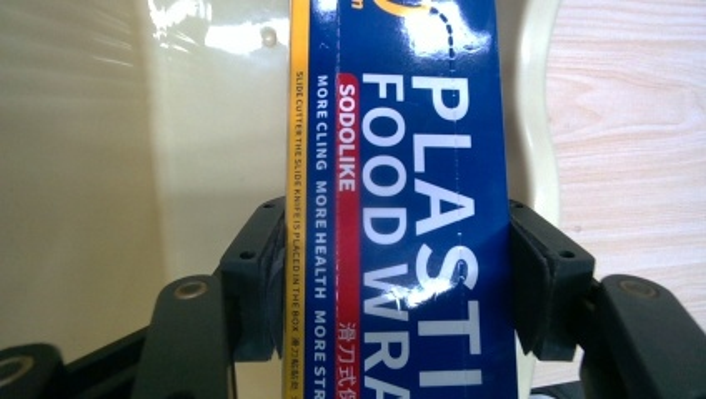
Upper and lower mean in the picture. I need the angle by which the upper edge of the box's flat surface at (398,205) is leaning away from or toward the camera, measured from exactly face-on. away from the camera by 5°
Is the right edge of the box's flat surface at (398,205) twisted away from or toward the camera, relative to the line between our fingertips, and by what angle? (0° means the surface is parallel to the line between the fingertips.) away from the camera by 3°
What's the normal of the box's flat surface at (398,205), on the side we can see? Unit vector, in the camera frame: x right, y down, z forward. [0.05, -0.10, -0.99]
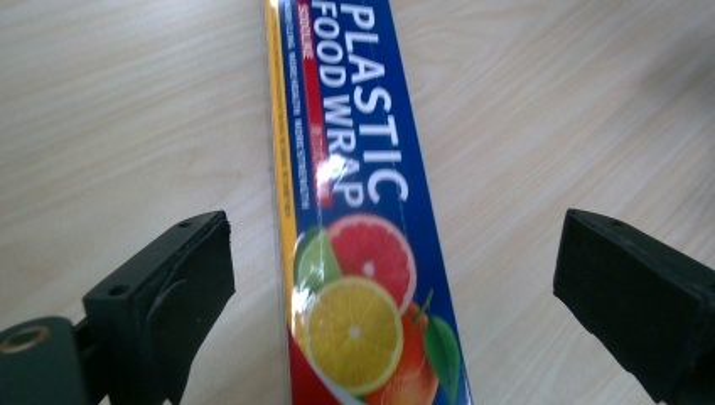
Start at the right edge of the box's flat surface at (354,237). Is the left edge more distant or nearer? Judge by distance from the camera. nearer
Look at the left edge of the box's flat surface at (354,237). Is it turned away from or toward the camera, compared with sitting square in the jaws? toward the camera
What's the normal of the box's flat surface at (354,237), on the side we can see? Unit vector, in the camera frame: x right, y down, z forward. [0.21, -0.30, -0.93]
